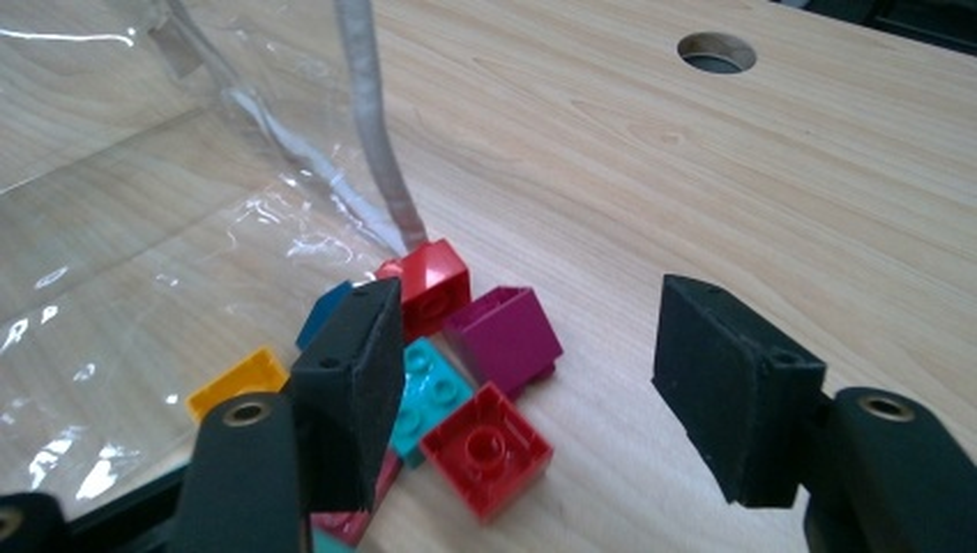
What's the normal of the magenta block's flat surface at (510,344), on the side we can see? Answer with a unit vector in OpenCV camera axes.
x=0.39, y=0.02, z=-0.92
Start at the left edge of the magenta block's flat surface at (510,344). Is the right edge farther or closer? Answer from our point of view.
farther
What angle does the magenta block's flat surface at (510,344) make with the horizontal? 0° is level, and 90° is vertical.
43°
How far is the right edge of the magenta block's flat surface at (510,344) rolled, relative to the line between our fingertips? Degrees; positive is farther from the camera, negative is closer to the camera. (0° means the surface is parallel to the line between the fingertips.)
23
